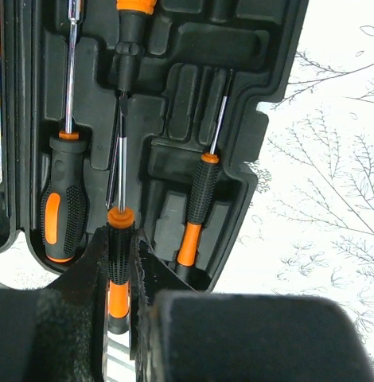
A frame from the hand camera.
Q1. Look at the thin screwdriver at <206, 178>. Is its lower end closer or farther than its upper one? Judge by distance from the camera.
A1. Farther

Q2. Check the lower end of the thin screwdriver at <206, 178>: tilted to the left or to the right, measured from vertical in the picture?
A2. Left

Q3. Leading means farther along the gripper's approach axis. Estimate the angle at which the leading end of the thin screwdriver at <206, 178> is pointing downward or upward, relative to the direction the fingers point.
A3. 62° up

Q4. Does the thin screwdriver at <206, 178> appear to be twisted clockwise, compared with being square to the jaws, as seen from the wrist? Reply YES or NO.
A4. YES

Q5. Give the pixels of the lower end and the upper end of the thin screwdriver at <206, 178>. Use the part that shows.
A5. <180, 278> and <232, 70>

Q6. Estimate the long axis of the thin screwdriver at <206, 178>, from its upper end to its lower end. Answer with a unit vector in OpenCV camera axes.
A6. x=-0.21, y=0.92, z=0.33

